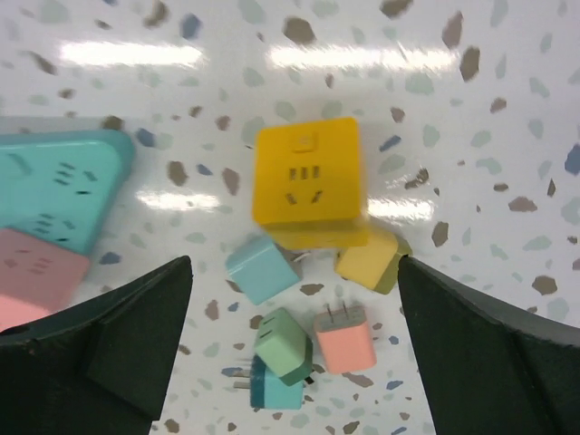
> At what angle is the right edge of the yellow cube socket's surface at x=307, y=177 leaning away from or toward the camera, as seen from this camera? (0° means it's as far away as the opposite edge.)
14 deg toward
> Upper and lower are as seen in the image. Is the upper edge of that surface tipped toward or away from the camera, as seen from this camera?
away
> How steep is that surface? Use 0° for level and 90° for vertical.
38 deg
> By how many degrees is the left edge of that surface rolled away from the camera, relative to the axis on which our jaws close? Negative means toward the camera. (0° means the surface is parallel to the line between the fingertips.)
14
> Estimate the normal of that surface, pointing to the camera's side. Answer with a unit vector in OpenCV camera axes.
(-0.27, -0.29, -0.92)
